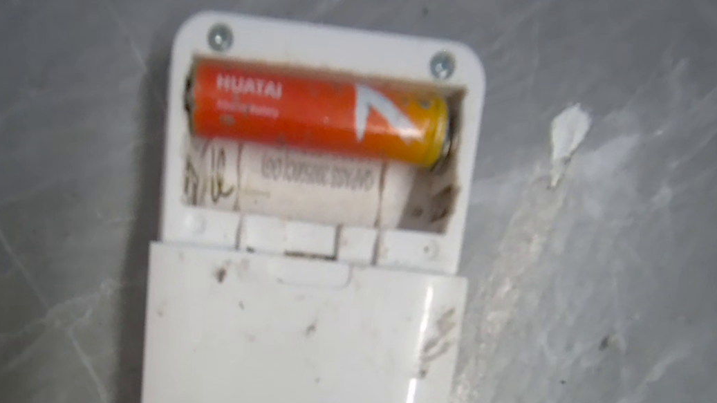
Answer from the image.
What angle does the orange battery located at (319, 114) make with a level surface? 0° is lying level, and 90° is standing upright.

4°

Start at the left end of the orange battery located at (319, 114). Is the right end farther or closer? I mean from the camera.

Farther

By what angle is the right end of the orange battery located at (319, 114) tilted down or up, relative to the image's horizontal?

Down by 9°

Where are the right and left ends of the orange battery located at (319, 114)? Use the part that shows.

(452, 136) and (188, 93)

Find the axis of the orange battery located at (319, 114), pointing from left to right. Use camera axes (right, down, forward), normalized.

[0.96, 0.16, 0.24]

